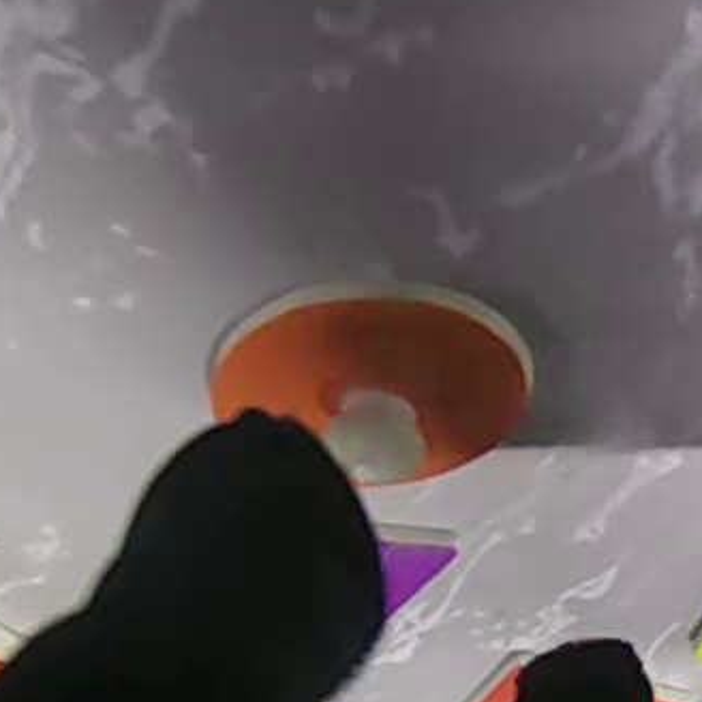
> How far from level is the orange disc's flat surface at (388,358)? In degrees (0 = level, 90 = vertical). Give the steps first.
Normal (right, down, forward): [-0.18, 0.75, -0.64]
Up: [-0.18, 0.75, -0.63]
Result: 1 degree
